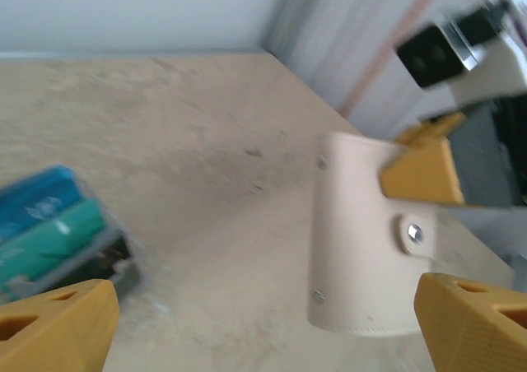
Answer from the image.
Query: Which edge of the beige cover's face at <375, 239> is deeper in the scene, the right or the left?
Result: right
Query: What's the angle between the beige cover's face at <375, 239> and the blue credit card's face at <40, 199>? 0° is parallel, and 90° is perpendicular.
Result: 36 degrees
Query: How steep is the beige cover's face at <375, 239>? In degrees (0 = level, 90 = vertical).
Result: 34 degrees
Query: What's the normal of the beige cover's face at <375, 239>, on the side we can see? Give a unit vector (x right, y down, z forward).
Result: (0.31, -0.14, -0.94)
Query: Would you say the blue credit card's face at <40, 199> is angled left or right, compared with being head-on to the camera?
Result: right
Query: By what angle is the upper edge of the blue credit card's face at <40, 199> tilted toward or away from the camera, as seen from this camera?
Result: 4 degrees away
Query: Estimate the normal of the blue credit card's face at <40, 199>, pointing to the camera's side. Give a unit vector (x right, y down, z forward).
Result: (0.81, -0.10, -0.58)
